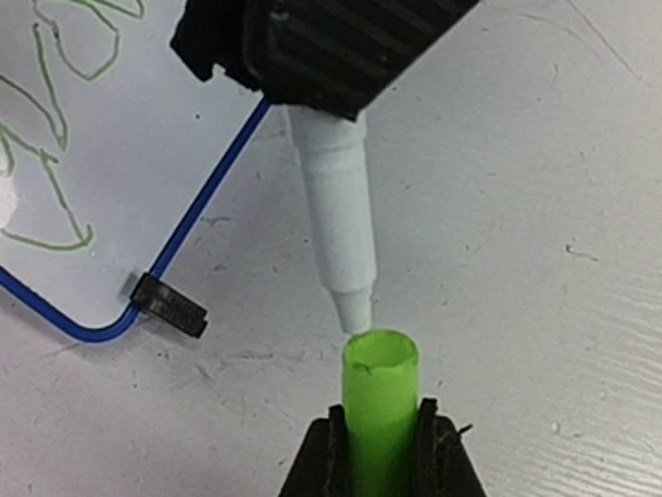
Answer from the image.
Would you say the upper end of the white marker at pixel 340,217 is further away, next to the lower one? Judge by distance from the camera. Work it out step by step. Ends: upper 326,102; lower 356,332
Axis, lower to upper (right, down, forward): (-0.11, -0.76, -0.64)
Result: No
